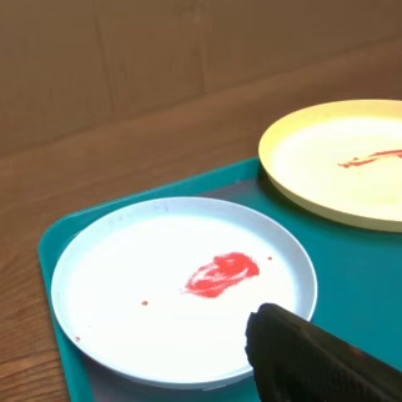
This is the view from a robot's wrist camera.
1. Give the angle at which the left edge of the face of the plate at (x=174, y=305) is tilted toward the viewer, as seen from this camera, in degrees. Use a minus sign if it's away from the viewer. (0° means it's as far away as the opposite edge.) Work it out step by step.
Normal (right, down, forward): (-0.08, -0.79, -0.60)
Result: -7
